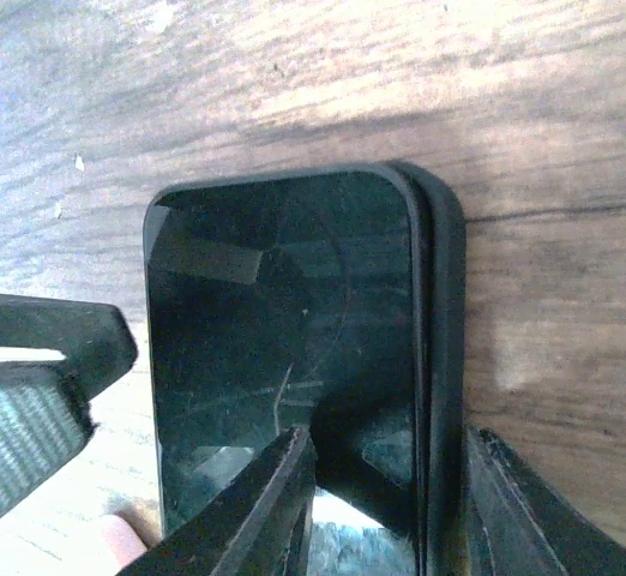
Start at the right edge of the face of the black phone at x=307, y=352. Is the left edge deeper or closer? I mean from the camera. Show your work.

Normal (right, down, forward): [-0.56, 0.07, -0.82]
Result: deeper

